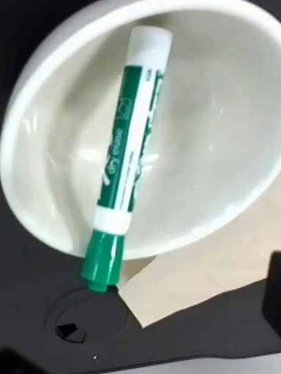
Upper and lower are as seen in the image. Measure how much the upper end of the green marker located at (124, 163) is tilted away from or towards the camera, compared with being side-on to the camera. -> 1° towards the camera
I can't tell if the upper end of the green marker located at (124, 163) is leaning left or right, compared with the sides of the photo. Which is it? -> right
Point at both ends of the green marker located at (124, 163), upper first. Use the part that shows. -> (155, 27) and (95, 291)
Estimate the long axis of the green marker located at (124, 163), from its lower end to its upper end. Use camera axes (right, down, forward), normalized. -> x=0.21, y=-0.98, z=-0.06
